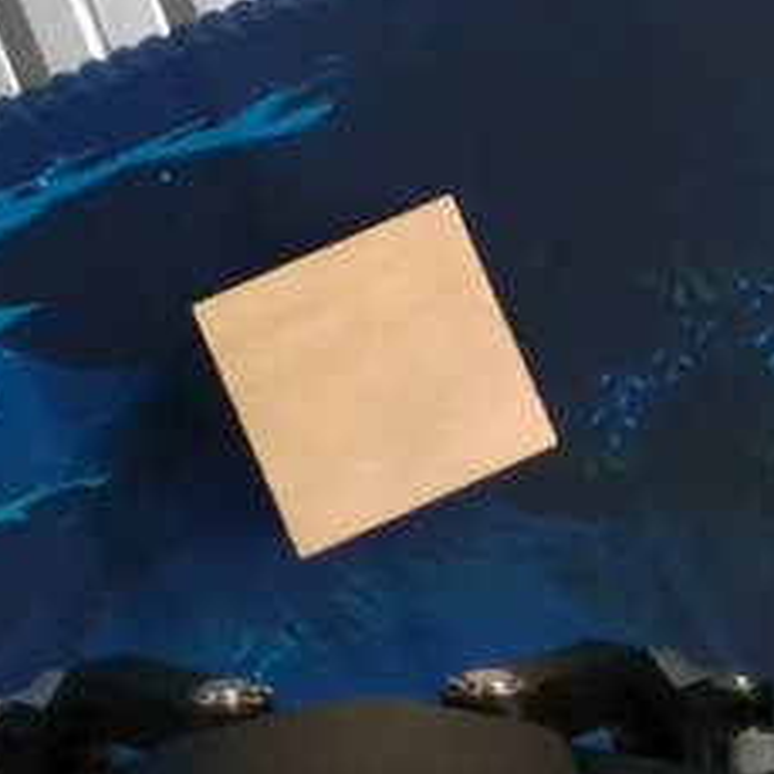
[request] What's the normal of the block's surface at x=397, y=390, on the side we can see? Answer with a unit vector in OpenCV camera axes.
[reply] [0.12, -0.02, -0.99]
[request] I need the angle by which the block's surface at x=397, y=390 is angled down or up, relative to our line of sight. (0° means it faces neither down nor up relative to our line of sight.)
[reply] 1 degree up
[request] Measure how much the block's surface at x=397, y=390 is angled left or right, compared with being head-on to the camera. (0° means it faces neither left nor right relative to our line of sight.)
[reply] 7 degrees right
